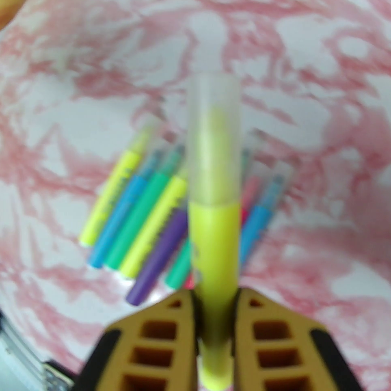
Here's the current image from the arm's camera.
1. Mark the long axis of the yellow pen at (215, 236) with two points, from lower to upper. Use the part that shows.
(218, 390) and (213, 73)
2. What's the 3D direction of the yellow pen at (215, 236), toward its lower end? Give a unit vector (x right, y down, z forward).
[0.03, 0.97, 0.26]
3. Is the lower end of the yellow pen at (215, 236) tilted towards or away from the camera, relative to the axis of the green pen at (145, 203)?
Away from the camera
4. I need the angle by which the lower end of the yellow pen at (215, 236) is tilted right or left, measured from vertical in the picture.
Right by 1 deg
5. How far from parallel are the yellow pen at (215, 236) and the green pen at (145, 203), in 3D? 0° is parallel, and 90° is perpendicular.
36 deg
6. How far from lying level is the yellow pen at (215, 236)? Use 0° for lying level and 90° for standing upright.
20 deg
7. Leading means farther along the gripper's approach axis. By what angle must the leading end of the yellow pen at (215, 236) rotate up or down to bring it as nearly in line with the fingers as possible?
Turn it down by 73 deg
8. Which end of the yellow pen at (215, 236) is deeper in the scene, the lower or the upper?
The lower end
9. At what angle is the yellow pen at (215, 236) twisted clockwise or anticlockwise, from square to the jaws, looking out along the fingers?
0 deg
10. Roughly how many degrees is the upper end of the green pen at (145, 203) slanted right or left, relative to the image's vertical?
Right by 32 deg
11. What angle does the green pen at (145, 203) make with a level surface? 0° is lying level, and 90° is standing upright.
2 deg
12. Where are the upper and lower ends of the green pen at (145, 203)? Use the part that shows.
(186, 140) and (108, 267)
